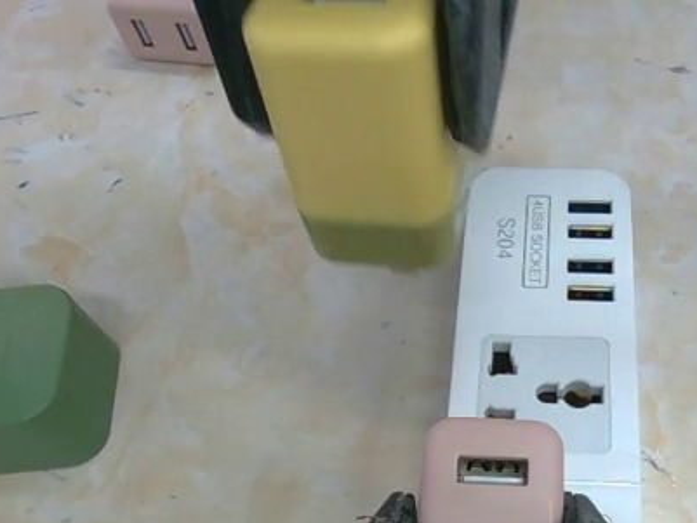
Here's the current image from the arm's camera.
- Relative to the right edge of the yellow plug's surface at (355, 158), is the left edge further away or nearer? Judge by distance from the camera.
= Further away
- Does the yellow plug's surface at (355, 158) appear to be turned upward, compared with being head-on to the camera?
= No
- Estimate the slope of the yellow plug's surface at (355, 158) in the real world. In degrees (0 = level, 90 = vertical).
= 83 degrees
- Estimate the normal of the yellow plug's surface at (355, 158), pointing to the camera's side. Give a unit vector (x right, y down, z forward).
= x=-0.20, y=0.70, z=-0.68
